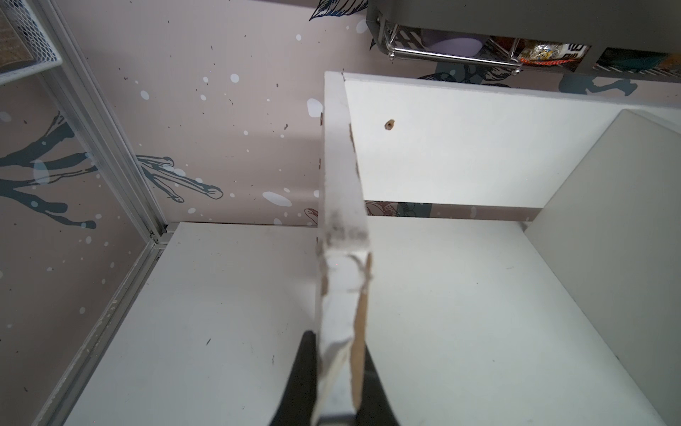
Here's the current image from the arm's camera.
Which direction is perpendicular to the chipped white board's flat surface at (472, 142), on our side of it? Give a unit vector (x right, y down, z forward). x=0.06, y=0.67, z=-0.74
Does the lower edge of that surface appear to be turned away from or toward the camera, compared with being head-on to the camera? Away from the camera.
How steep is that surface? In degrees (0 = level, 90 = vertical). 88 degrees.
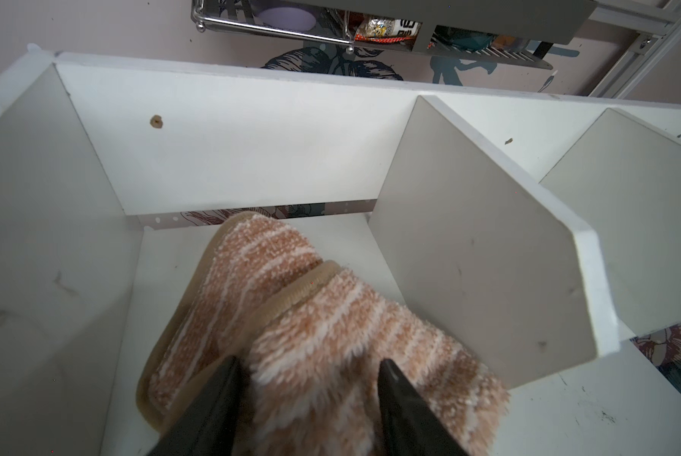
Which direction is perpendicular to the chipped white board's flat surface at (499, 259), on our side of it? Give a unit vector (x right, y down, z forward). x=-0.92, y=0.10, z=-0.37
